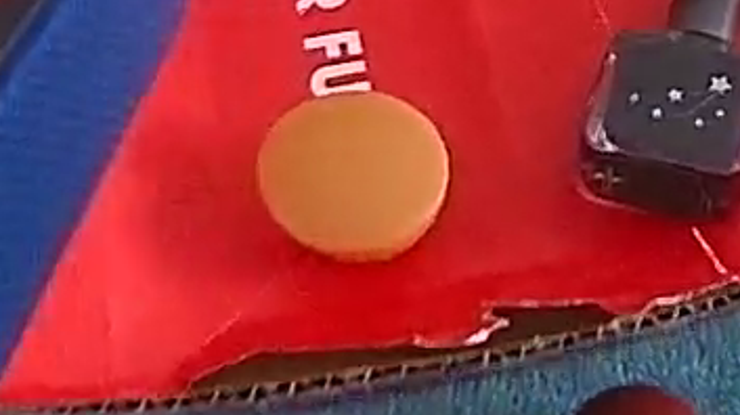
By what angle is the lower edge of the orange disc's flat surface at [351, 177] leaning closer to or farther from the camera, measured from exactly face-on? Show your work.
Normal (right, down, forward): x=-0.10, y=-0.45, z=-0.89
Result: 28 degrees closer

